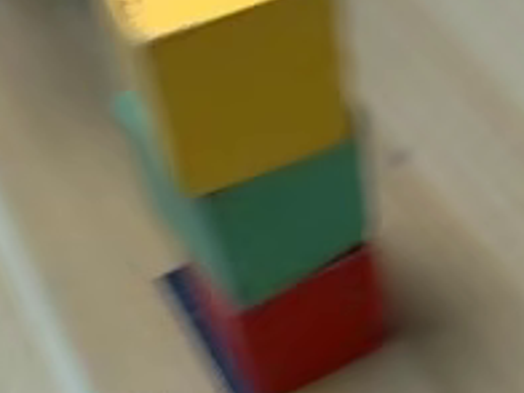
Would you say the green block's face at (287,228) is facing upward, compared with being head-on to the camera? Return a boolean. False
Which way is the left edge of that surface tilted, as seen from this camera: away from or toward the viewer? Toward the viewer
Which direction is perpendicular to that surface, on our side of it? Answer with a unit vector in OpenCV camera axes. (0.52, 0.51, -0.68)
